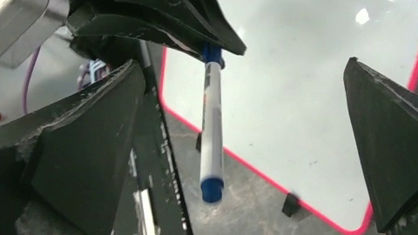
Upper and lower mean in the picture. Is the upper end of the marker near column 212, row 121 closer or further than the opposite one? further
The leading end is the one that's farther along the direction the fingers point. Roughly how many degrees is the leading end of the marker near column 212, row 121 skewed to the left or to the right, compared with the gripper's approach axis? 5° to the left
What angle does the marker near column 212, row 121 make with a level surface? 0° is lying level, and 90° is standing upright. 26°
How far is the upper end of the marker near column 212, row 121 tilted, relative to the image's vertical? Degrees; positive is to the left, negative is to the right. -1
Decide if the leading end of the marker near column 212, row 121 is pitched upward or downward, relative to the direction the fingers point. downward
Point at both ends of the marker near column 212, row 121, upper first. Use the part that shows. column 213, row 46 and column 211, row 203
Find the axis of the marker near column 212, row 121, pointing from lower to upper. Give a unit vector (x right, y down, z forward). (0.01, -0.65, 0.76)
